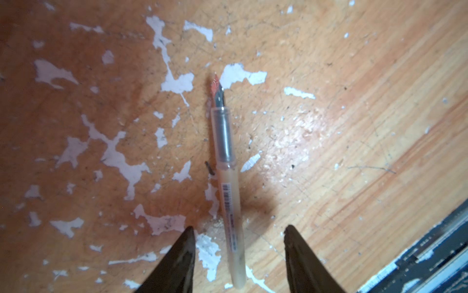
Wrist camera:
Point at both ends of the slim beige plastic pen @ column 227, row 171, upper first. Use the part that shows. column 216, row 74 and column 240, row 288
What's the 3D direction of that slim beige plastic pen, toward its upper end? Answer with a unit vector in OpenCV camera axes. [-0.11, -0.97, -0.21]
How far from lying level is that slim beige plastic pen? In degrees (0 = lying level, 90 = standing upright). 3 degrees.
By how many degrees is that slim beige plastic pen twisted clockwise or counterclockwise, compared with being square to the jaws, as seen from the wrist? 6 degrees counterclockwise.
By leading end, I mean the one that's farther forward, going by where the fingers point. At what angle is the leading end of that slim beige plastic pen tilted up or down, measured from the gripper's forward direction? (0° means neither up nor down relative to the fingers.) 74 degrees up.
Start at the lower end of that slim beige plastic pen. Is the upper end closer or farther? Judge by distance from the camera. Closer.
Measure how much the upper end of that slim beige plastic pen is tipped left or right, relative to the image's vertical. 6 degrees left.
